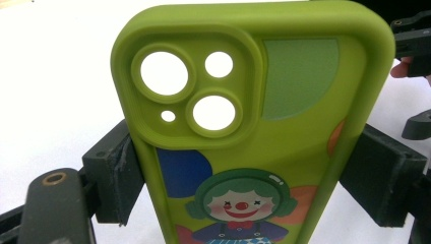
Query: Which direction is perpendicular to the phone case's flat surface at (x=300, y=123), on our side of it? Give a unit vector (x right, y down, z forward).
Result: x=0.02, y=0.53, z=-0.85
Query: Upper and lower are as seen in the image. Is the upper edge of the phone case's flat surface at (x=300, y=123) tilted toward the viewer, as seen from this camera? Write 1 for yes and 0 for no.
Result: 1
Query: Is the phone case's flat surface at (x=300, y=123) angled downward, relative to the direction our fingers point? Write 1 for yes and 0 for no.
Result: 1
